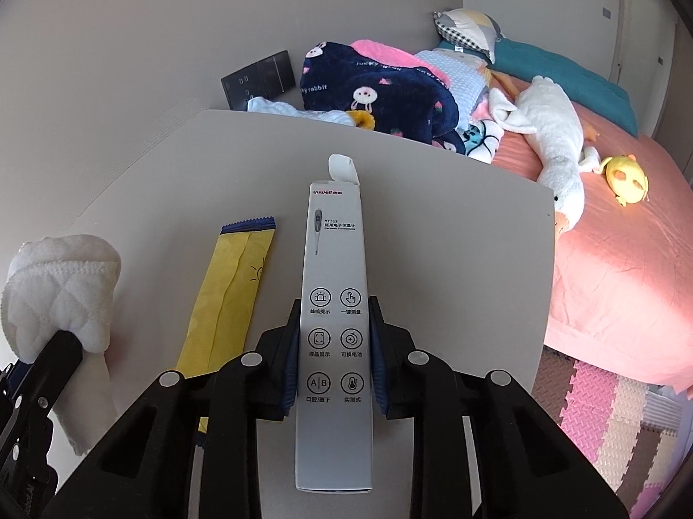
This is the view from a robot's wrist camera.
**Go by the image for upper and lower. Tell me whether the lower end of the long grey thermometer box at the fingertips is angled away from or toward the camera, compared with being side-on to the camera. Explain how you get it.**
Ends: lower x=336, y=493; upper x=333, y=155
Axis, upper to lower (right, down, forward): [0.03, 0.87, -0.49]
Result: toward the camera

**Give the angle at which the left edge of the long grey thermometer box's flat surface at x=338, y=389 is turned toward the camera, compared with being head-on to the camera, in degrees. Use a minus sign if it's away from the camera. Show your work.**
Normal (right, down, forward): [0.06, -0.45, -0.89]
Result: 2

